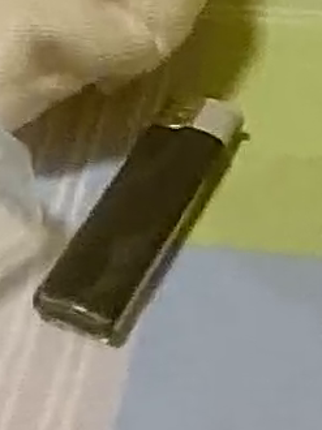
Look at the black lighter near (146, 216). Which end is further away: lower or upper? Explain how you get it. Ends: upper (224, 99); lower (67, 334)
Axis, lower to upper (right, down, forward): (0.45, -0.69, 0.57)
Result: Upper
